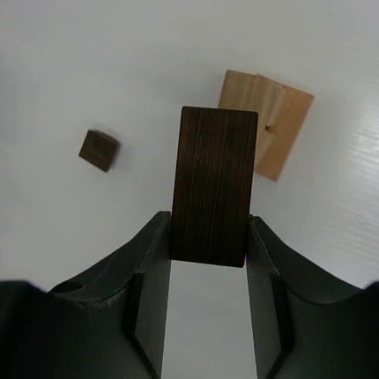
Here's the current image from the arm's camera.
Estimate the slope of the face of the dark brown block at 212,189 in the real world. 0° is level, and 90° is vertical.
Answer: 12 deg
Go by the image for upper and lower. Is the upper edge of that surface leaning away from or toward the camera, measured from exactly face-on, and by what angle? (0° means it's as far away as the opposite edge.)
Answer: 5 deg toward the camera
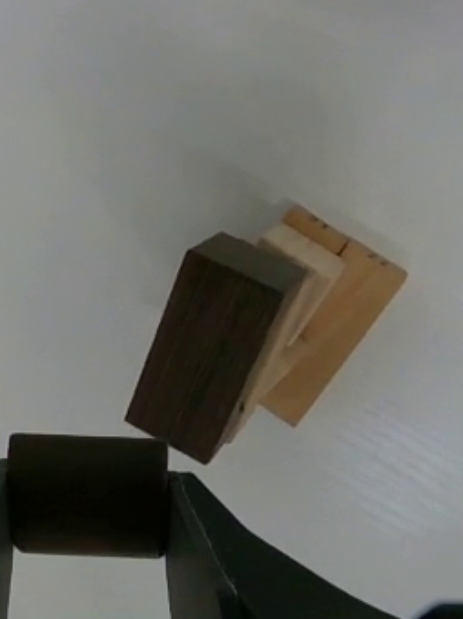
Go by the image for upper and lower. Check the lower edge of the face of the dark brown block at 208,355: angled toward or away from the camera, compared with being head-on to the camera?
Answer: away from the camera
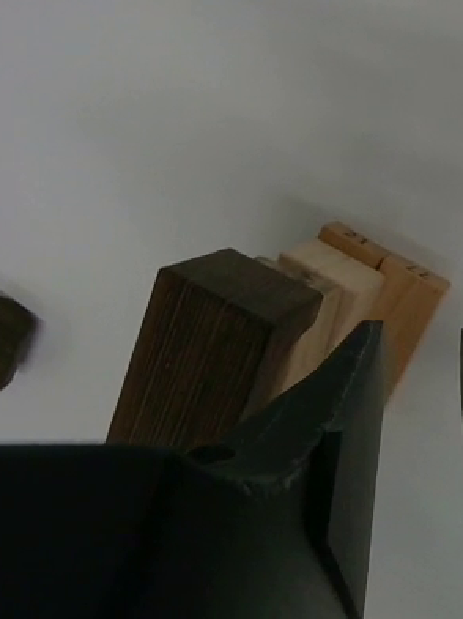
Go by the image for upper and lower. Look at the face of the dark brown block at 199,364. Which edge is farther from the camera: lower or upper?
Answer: the lower edge
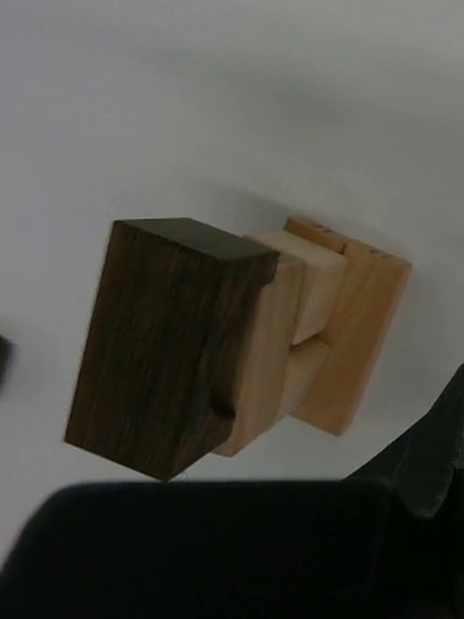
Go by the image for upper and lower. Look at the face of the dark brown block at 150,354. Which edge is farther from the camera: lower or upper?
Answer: the lower edge
